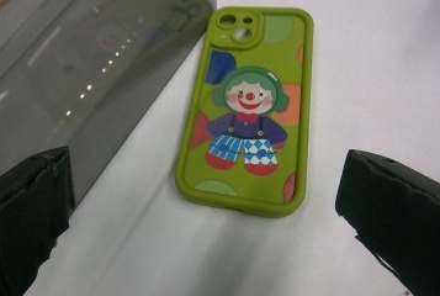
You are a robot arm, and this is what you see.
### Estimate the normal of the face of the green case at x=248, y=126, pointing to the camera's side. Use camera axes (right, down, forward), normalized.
[-0.02, -0.37, -0.93]

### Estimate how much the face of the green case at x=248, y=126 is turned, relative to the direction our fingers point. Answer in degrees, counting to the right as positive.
-12

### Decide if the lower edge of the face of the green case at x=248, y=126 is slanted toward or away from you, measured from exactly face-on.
toward

